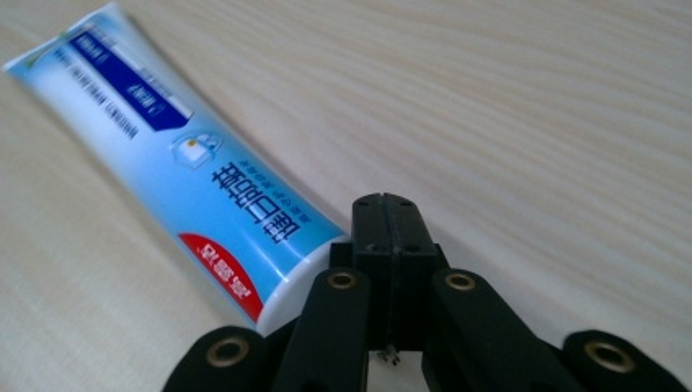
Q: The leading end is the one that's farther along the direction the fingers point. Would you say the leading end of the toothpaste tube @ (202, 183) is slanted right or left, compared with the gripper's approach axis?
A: left
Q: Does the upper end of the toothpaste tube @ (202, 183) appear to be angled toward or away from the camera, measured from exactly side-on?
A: away from the camera
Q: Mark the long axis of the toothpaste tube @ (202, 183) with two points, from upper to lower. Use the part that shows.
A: (56, 34) and (314, 297)
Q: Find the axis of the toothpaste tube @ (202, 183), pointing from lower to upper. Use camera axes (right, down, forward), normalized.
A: [-0.72, -0.62, 0.31]
